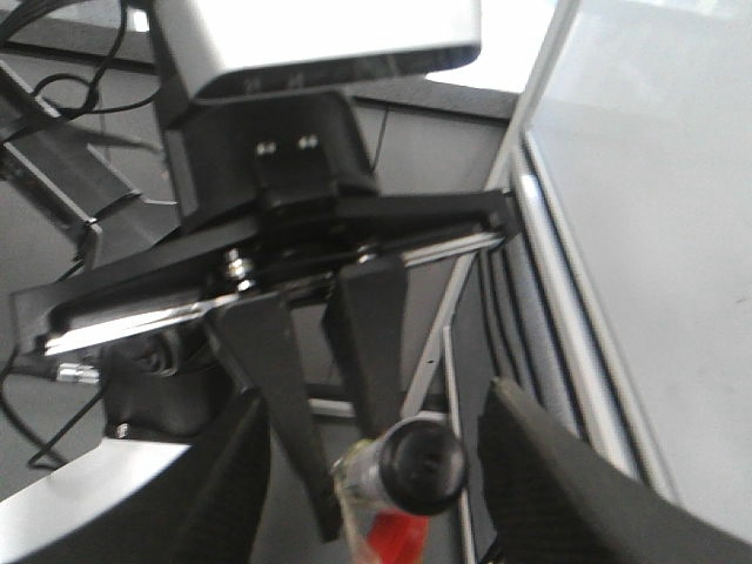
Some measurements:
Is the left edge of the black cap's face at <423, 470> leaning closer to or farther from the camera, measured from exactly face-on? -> closer to the camera
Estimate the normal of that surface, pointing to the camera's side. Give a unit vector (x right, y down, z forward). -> [0.27, -0.19, -0.94]
